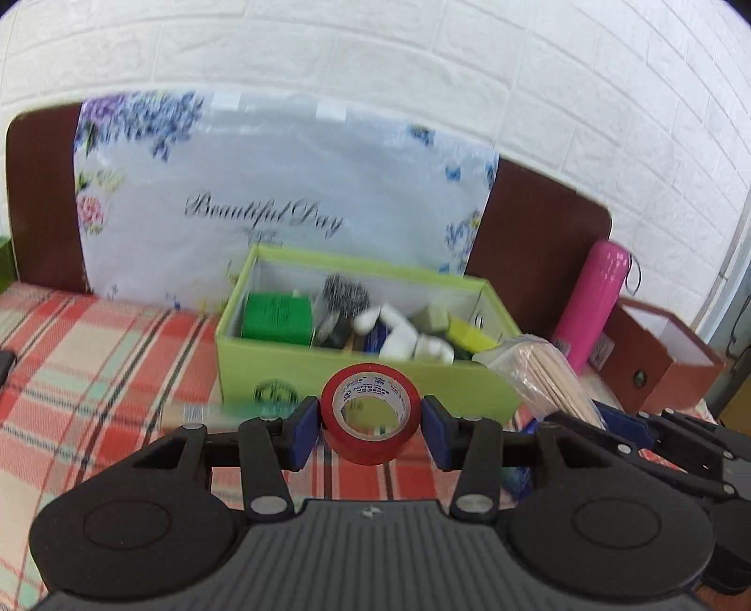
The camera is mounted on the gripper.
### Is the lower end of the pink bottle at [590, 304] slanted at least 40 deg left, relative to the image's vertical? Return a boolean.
False

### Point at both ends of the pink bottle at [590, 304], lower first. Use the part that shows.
[561, 365] and [614, 242]

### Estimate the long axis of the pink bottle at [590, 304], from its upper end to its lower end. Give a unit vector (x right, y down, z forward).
[-0.29, 0.90, 0.31]

